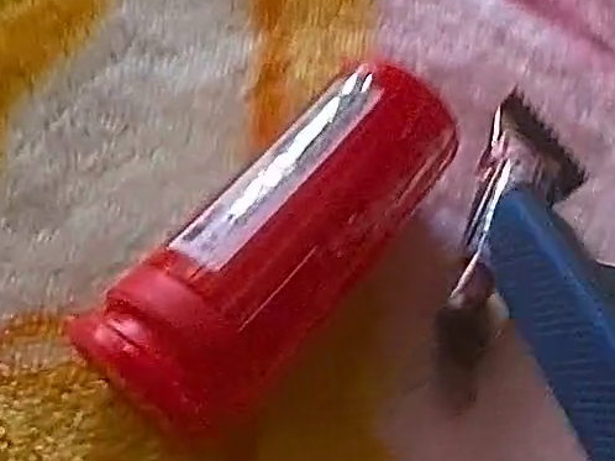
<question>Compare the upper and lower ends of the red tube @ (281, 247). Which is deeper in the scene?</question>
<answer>Upper</answer>
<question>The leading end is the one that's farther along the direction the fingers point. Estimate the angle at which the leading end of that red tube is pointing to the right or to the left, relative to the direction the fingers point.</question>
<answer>42 degrees right</answer>
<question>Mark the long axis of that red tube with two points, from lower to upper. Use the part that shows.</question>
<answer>(132, 403) and (421, 80)</answer>
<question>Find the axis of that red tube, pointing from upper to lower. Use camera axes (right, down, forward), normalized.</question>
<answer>x=-0.55, y=0.65, z=-0.52</answer>
